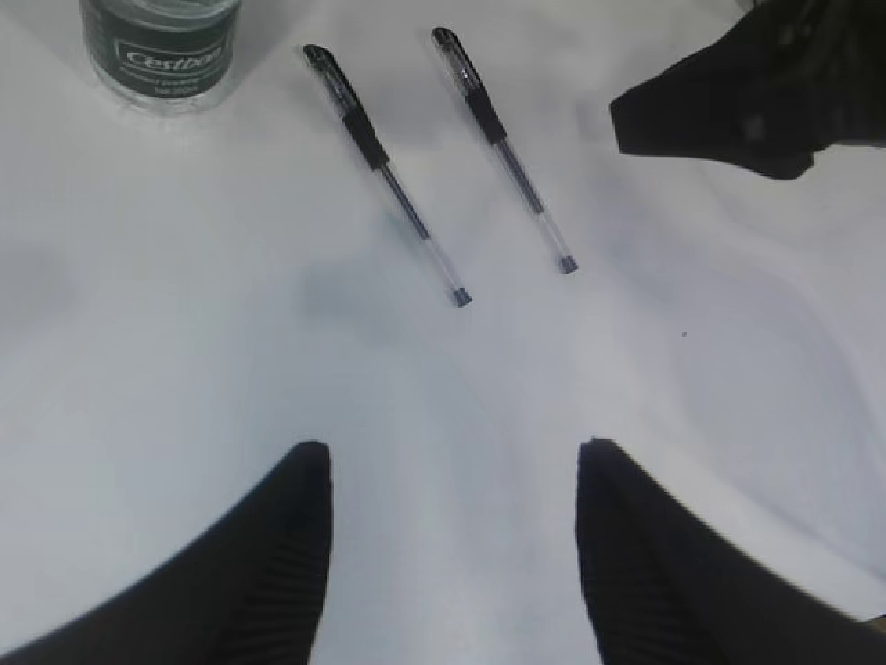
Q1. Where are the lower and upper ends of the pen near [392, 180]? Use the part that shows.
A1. [467, 304] and [309, 43]

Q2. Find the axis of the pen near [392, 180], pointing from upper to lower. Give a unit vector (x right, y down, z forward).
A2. [0.52, 0.85, 0.11]

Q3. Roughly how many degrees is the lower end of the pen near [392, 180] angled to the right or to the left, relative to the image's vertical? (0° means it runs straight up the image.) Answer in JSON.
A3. {"direction": "right", "degrees": 31}

